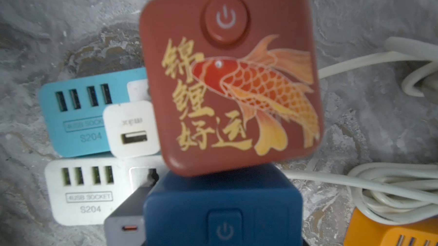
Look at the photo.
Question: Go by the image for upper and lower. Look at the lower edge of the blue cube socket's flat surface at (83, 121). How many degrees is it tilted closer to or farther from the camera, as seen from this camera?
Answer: farther from the camera by 7 degrees

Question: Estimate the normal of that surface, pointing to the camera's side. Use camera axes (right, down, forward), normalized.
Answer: (-0.02, 0.09, -1.00)

